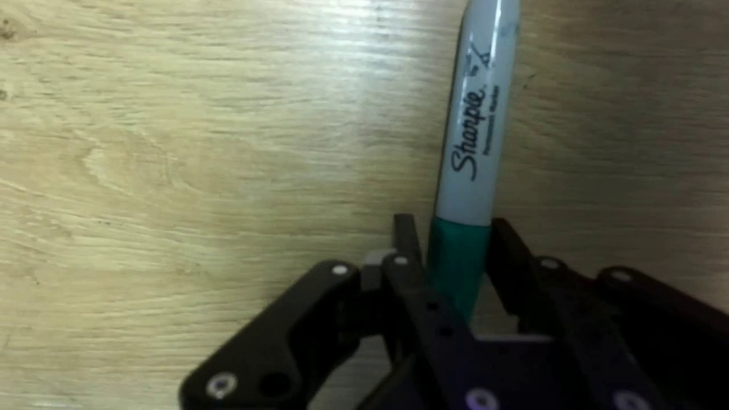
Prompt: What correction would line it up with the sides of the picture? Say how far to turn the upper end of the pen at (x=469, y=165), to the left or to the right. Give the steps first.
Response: Ends: upper (x=491, y=0); lower (x=450, y=317)
Result: Turn it to the left by 7 deg.

